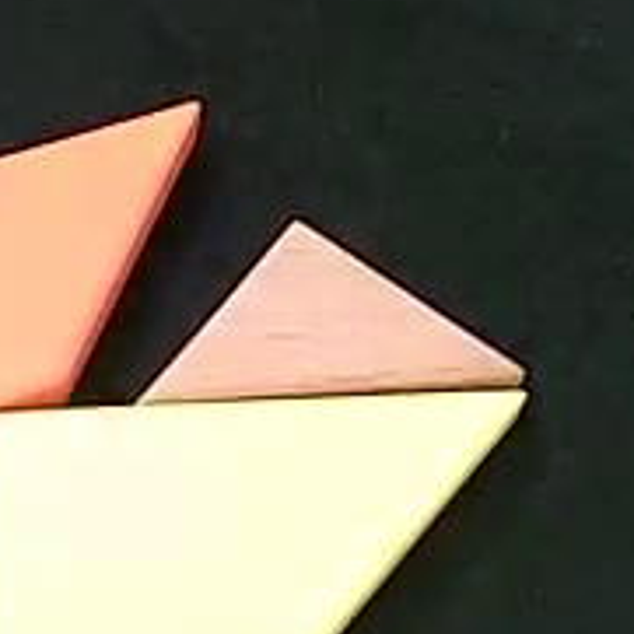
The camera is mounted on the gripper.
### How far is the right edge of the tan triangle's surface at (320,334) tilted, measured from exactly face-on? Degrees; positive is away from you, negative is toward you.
11

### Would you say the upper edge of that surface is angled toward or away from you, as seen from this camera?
away from me

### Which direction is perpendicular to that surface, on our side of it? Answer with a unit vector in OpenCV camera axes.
x=0.17, y=-0.44, z=-0.88

